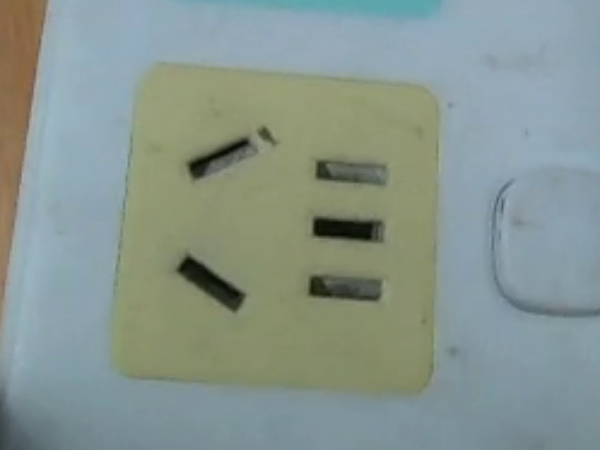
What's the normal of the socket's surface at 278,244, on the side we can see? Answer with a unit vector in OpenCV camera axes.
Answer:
x=0.09, y=-0.15, z=-0.98
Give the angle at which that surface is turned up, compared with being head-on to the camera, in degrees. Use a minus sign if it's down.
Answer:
7
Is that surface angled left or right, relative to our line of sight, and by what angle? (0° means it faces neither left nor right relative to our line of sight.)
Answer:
4° right.
